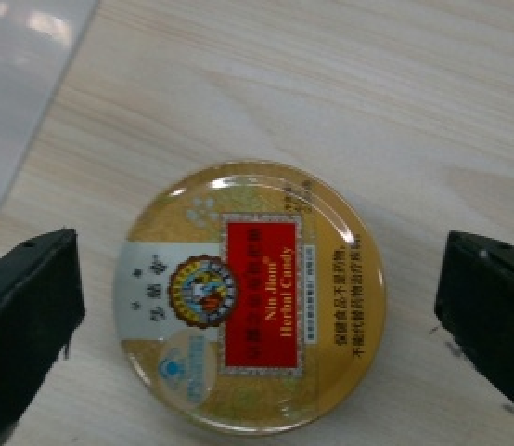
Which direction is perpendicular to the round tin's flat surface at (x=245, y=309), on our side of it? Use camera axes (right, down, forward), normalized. x=0.07, y=-0.15, z=-0.99
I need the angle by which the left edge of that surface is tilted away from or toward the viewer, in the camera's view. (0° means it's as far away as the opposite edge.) toward the viewer by 2 degrees
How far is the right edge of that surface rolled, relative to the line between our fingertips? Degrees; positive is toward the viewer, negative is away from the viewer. 1
